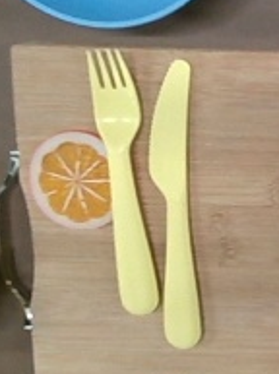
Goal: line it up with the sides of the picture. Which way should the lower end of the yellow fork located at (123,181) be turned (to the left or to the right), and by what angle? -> Turn it 6° left.
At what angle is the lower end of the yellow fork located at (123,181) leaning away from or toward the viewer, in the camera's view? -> 15° away.
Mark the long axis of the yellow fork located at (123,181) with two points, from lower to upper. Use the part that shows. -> (138,315) and (110,49)
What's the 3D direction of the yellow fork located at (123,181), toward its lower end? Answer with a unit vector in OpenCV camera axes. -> (0.11, 0.96, 0.26)
